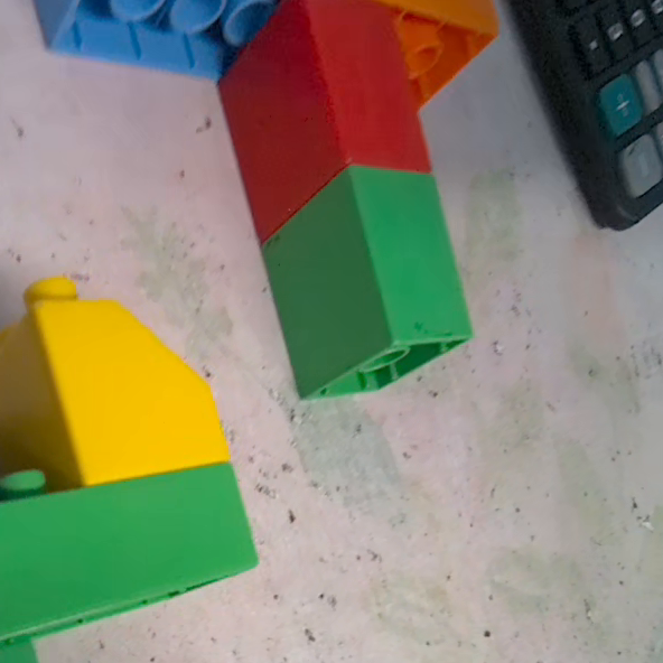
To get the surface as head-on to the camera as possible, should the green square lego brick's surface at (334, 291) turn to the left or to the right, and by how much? turn it 41 degrees to the right
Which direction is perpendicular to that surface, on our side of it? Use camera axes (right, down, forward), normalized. x=-0.65, y=0.02, z=-0.76
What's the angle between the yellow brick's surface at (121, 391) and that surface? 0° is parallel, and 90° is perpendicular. 88 degrees
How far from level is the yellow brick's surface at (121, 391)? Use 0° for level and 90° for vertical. 2 degrees
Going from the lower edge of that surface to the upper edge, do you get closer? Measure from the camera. nope
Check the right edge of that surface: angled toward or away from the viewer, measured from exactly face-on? away from the viewer
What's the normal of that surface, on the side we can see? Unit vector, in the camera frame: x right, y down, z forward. x=0.66, y=-0.41, z=-0.63
